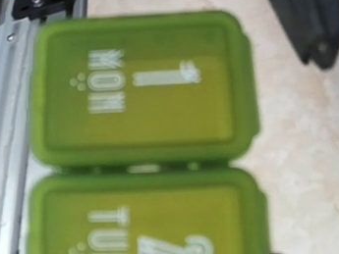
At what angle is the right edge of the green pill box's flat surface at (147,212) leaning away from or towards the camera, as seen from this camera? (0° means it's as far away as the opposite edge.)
towards the camera by 4 degrees
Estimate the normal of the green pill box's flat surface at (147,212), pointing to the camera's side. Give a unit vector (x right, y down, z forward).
(-0.02, -0.27, -0.96)
